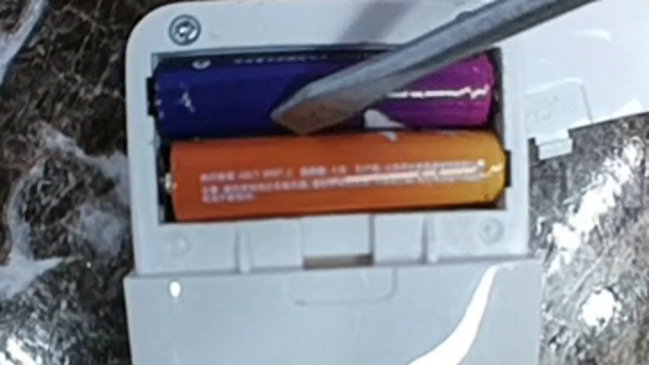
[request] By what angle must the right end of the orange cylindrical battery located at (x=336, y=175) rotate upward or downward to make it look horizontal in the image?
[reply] Turn it 2 degrees down.
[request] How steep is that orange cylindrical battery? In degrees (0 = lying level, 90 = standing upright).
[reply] 1 degree.
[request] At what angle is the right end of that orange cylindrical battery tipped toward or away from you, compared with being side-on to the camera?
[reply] 7 degrees away.
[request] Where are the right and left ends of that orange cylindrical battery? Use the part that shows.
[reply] (x=505, y=172) and (x=166, y=182)
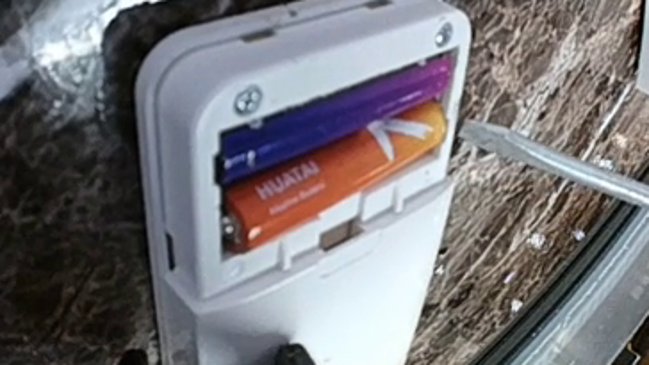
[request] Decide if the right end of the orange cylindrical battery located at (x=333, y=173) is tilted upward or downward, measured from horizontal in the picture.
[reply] Up.
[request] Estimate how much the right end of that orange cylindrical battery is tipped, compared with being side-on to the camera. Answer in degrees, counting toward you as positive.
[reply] -37
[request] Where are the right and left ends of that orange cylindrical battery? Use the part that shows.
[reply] (x=445, y=115) and (x=220, y=227)
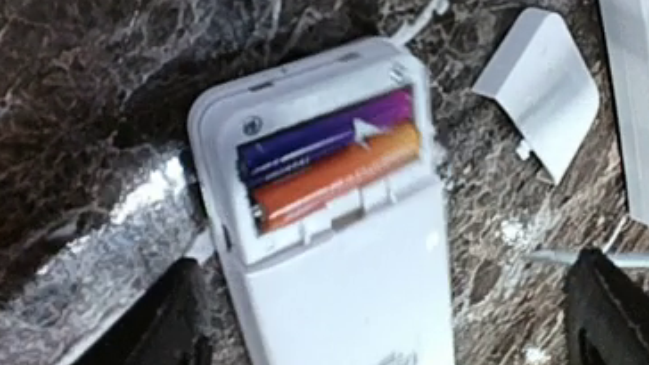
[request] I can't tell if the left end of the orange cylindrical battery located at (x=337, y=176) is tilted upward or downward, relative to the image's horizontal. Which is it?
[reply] Down.
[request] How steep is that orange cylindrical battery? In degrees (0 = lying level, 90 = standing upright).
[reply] 3 degrees.
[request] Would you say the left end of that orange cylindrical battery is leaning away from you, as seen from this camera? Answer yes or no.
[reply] No.
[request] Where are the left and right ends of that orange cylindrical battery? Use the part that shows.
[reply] (x=254, y=215) and (x=419, y=134)
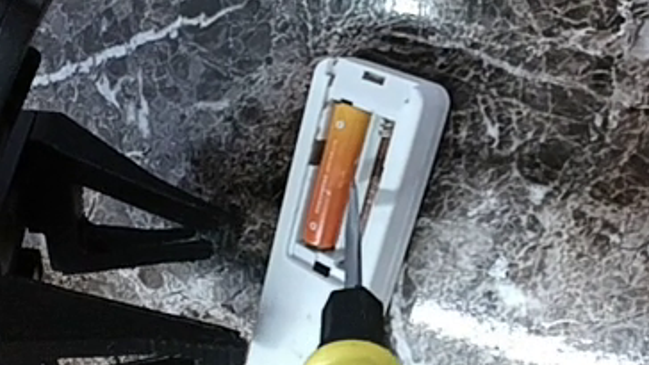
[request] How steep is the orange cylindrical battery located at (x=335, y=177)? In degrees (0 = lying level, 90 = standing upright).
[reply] 1 degree.
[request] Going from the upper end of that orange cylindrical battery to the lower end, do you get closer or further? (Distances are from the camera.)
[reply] Further.
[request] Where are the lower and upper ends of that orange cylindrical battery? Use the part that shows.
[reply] (x=317, y=249) and (x=353, y=105)
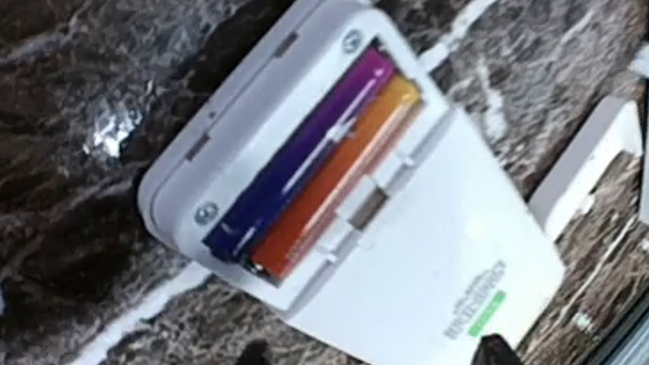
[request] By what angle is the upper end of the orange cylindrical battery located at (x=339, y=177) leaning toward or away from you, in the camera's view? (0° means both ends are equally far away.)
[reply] 7 degrees away.
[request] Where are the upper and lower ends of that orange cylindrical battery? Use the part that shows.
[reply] (x=415, y=84) and (x=262, y=269)
